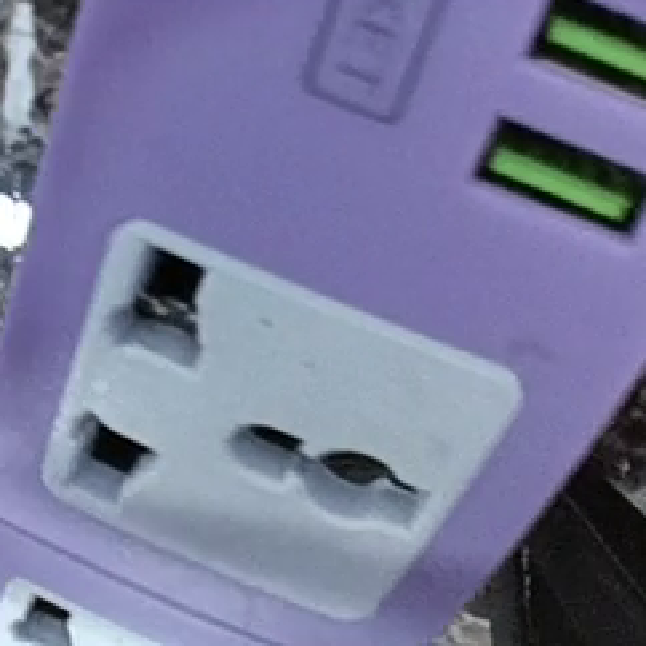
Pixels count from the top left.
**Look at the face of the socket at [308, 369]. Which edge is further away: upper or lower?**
The lower edge

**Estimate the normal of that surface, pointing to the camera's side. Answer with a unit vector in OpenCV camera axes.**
(-0.19, 0.53, -0.83)

